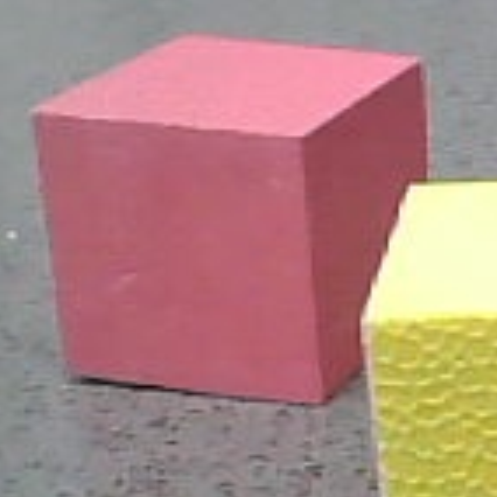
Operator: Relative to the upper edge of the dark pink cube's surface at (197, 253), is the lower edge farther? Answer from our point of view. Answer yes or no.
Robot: yes
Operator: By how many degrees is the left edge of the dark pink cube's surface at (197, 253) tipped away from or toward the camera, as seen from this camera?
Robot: 32° away
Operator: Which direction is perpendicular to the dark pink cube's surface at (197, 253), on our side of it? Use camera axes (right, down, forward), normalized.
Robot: (-0.48, 0.36, -0.80)
